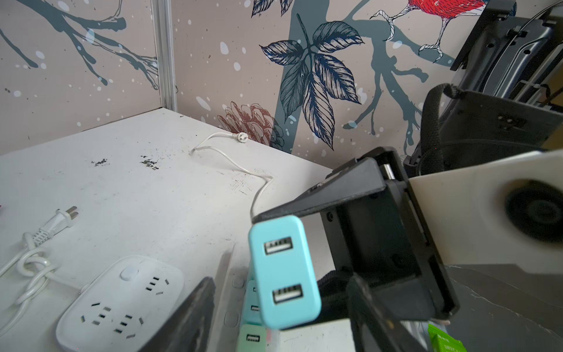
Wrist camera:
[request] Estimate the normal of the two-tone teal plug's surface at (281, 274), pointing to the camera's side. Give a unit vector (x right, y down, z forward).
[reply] (0.05, -0.23, -0.97)
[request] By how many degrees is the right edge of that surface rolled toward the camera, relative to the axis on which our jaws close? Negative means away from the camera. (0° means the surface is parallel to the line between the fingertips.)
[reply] -2
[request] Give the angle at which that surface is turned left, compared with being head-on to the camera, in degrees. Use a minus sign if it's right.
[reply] -3
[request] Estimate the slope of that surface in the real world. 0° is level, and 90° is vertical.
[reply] 43 degrees.
